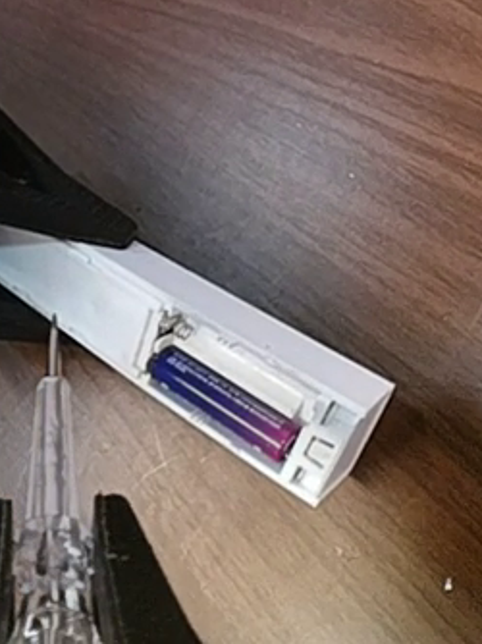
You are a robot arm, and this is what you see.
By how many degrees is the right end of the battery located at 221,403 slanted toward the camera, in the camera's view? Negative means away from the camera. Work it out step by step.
Ends: right 292,447; left 151,358
Axis, left to right (right, down, forward): [0.80, 0.44, -0.40]
Result: 22

